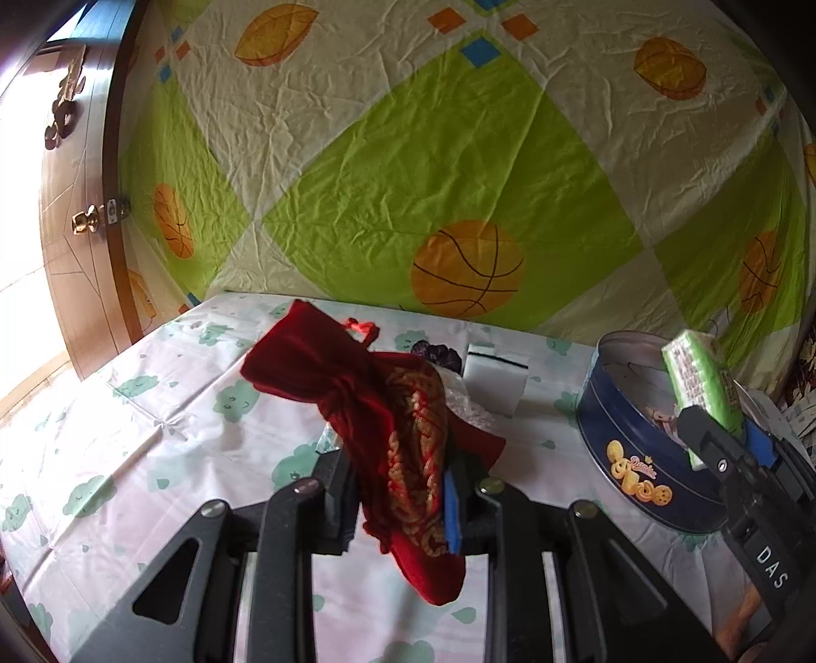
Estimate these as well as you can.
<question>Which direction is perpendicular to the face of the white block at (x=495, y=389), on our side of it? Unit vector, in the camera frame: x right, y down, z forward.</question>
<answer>[-0.24, 0.46, -0.85]</answer>
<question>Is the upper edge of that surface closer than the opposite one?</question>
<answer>yes</answer>
